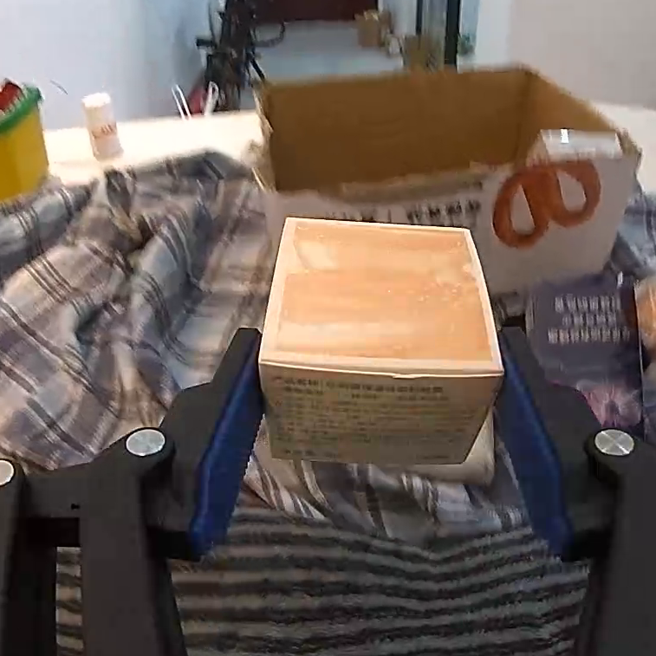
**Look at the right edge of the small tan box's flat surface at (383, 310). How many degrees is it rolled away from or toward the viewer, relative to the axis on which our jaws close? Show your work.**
Normal (right, down, forward): [0.03, -0.64, -0.77]
Line between the fingertips: [1.00, 0.01, -0.08]
Result: 5° away from the viewer

